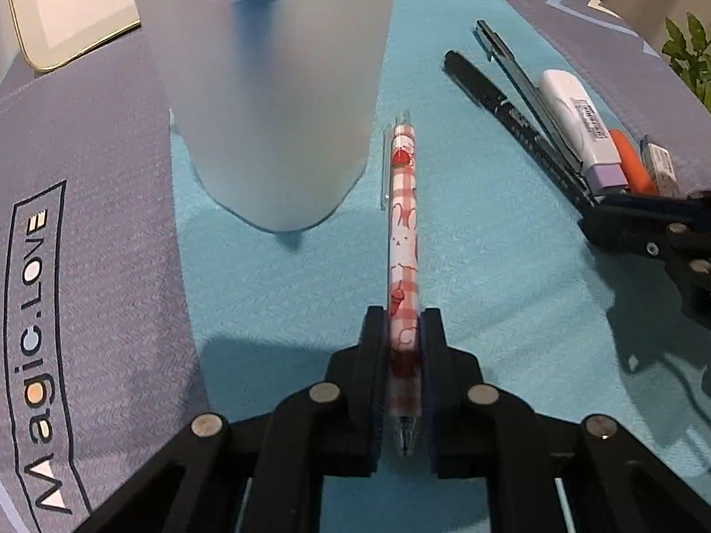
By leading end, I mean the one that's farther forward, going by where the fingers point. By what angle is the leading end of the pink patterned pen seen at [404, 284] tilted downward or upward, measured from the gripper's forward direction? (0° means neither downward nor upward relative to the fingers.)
45° upward

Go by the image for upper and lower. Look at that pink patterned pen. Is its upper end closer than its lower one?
no

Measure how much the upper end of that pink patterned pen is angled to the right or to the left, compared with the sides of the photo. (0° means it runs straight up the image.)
1° to the left

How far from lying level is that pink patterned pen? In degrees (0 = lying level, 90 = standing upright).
0°

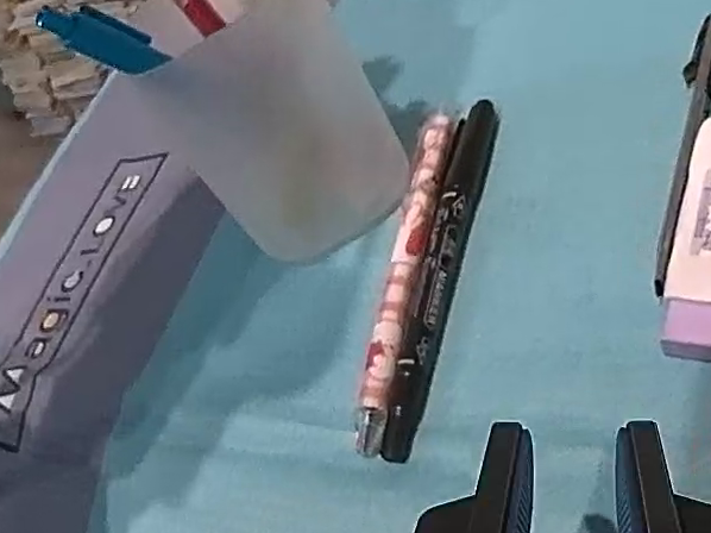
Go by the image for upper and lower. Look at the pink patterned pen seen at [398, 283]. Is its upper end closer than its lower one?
no

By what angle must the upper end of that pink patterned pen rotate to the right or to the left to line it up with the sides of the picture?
turn it 13° to the left

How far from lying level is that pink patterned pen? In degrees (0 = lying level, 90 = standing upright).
1°

